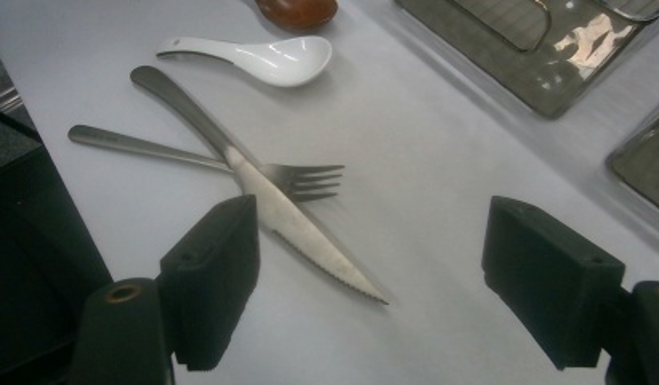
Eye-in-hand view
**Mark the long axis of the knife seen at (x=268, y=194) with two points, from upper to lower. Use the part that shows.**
(x=144, y=62) and (x=378, y=311)

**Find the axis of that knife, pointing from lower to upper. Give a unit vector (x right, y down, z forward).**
[-0.67, -0.65, 0.35]

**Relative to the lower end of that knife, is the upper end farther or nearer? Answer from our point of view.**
farther

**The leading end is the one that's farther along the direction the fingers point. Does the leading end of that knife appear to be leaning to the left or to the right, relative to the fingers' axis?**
left

